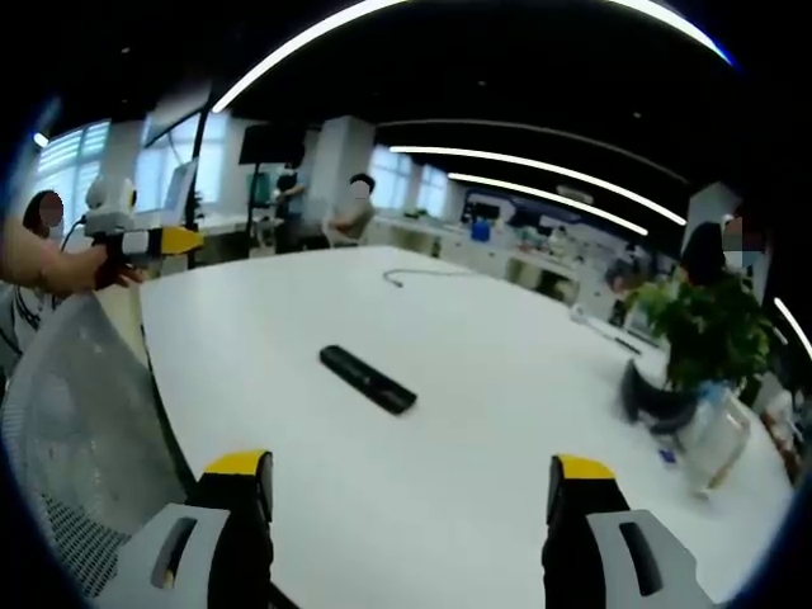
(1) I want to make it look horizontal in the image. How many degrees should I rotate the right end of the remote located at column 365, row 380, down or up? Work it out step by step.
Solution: Ends: right column 411, row 409; left column 321, row 349
Result: Turn it up by 34 degrees
